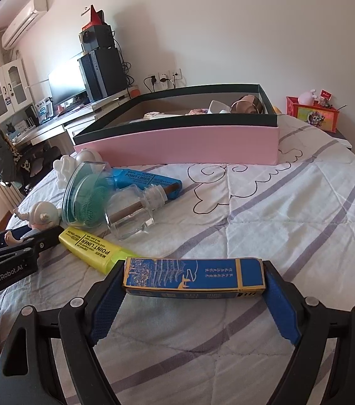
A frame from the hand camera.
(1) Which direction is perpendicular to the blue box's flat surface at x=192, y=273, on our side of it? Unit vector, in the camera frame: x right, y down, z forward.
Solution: x=-0.06, y=-0.74, z=-0.67
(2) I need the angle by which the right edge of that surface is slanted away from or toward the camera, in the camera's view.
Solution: 1 degree toward the camera
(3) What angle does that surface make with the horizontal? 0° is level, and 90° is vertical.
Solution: 9 degrees
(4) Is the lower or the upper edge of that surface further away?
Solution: the upper edge
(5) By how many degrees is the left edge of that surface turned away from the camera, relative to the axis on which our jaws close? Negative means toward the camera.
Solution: 1
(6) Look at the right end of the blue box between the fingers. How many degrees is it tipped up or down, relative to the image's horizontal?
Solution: 2 degrees down
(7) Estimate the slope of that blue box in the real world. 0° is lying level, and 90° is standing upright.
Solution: 9 degrees
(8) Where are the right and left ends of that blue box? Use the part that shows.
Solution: x=266, y=278 and x=122, y=274
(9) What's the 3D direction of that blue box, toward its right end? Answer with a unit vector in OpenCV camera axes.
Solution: x=0.99, y=0.02, z=-0.11
